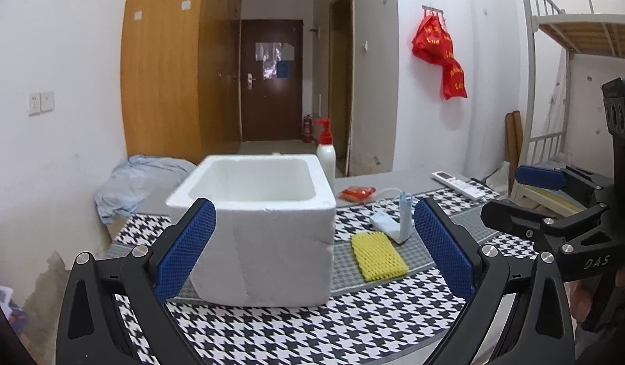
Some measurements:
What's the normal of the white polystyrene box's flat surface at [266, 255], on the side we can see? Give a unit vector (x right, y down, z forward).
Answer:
[0.12, 0.41, -0.90]
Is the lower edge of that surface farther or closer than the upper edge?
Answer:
Farther
